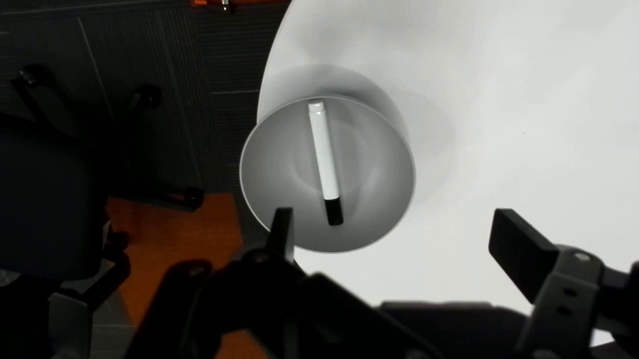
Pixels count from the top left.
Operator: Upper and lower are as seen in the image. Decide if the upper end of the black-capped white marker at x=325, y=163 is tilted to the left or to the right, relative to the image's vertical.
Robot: left
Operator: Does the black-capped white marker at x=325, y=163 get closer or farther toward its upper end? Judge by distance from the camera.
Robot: closer
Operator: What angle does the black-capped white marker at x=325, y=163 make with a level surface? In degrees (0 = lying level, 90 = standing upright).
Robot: 1 deg
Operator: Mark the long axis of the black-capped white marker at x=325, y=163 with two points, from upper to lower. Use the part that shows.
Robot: x=314, y=99 and x=336, y=225
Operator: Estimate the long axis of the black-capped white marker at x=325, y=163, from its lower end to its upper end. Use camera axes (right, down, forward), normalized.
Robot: x=-0.17, y=-0.88, z=-0.44
